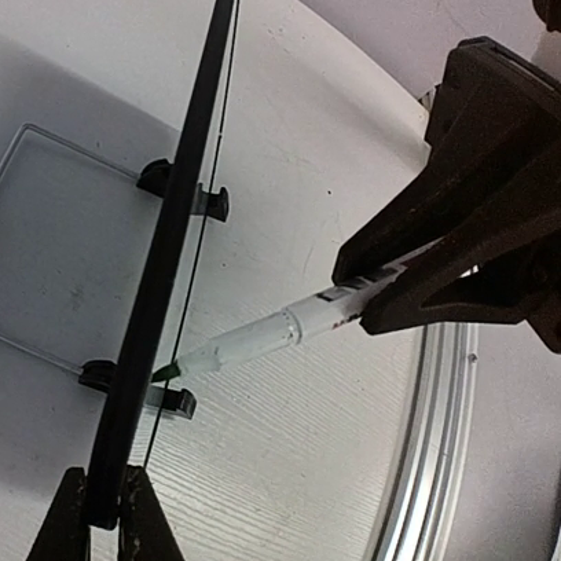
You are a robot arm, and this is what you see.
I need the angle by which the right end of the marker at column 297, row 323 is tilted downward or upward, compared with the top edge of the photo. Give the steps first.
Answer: Ends: right column 437, row 250; left column 153, row 385
Result: Up by 25°.
